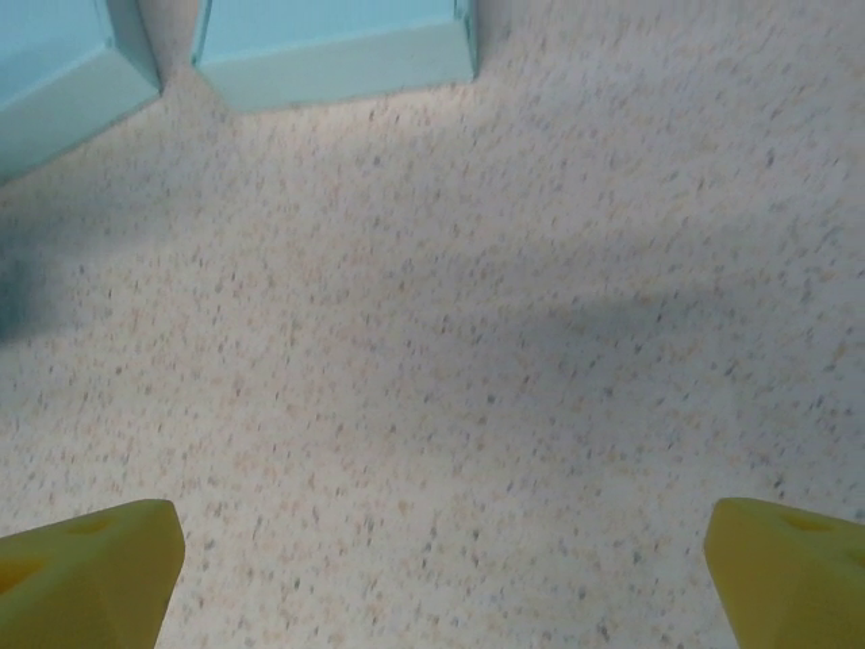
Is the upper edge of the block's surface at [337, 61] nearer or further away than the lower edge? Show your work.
Normal (right, down, forward): [-0.04, 0.94, -0.34]
Result: Nearer
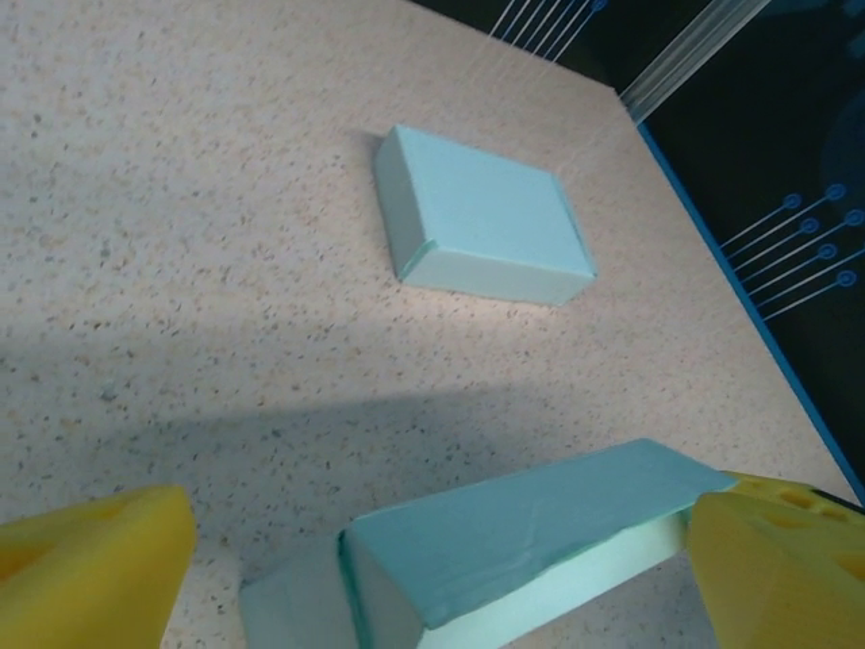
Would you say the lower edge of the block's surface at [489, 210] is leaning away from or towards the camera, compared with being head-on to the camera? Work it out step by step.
Normal (right, down, forward): [0.51, -0.47, -0.72]
Result: Towards the camera
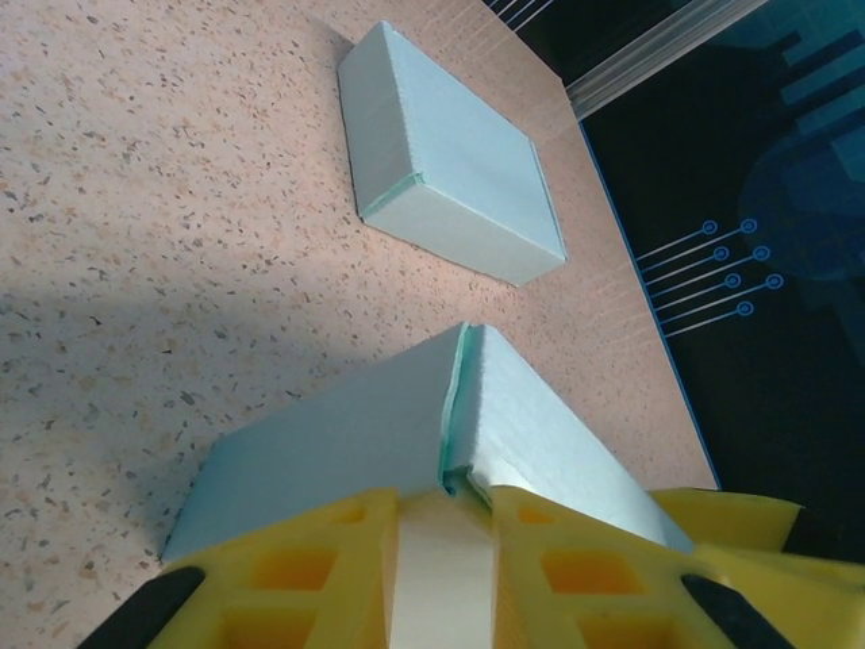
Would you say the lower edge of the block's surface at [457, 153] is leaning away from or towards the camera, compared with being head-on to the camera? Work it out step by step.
Normal (right, down, forward): [0.74, -0.35, -0.58]
Result: Towards the camera
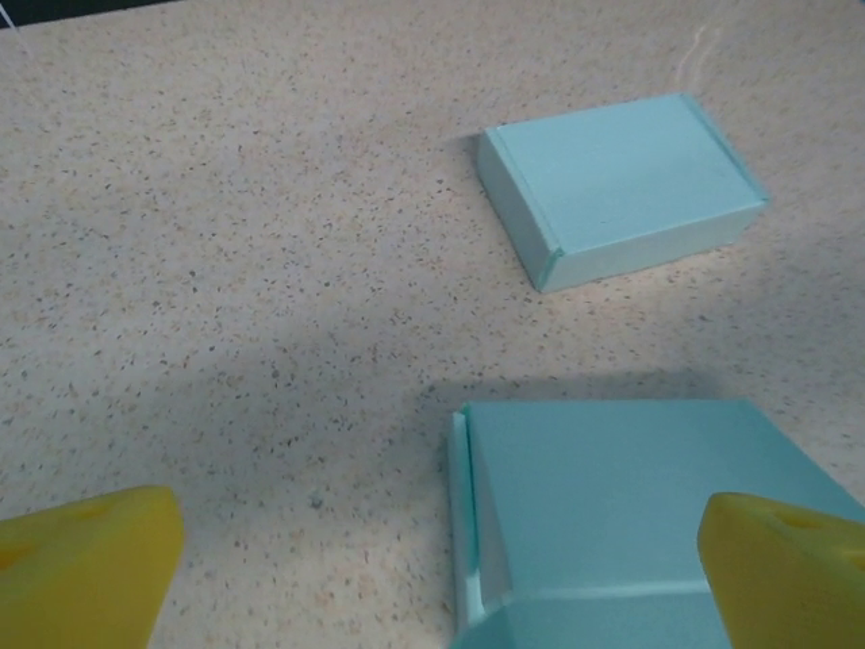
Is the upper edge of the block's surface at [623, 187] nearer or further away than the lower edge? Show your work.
Normal (right, down, forward): [0.08, -0.45, -0.89]
Result: Further away
